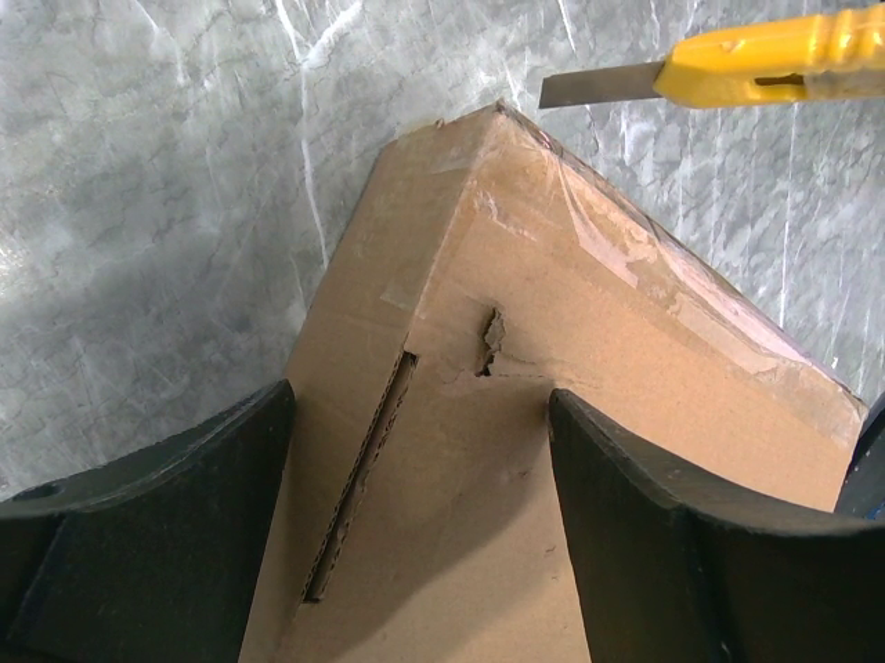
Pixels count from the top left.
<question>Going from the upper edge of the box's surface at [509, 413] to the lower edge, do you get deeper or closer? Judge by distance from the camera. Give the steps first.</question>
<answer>Normal (right, down, forward): [0.52, 0.13, -0.84]
Result: Deeper.</answer>
